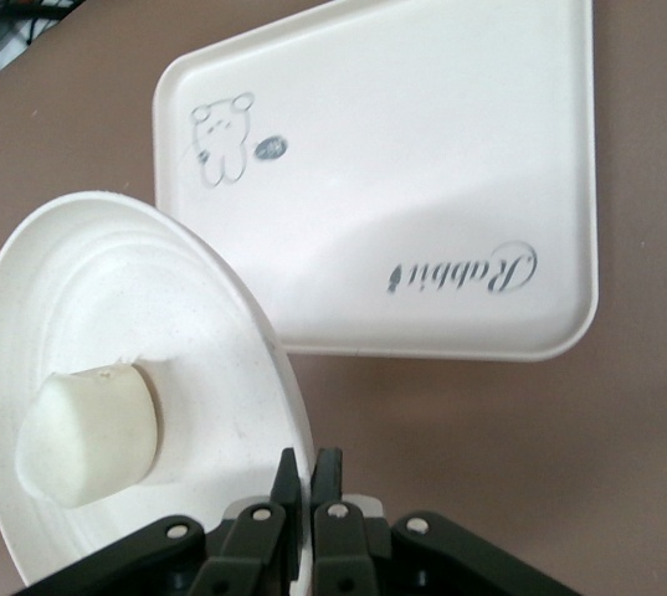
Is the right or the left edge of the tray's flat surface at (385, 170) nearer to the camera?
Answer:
The right edge.
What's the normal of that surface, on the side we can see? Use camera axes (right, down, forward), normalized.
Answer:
x=-0.49, y=0.02, z=-0.87
